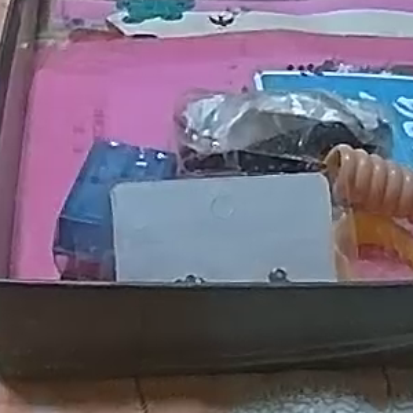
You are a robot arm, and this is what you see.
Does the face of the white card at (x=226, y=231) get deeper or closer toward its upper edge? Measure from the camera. Deeper
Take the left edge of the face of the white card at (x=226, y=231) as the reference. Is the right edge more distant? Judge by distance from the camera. Yes
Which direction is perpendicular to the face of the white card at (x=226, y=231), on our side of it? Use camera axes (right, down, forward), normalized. [0.14, -0.17, -0.98]
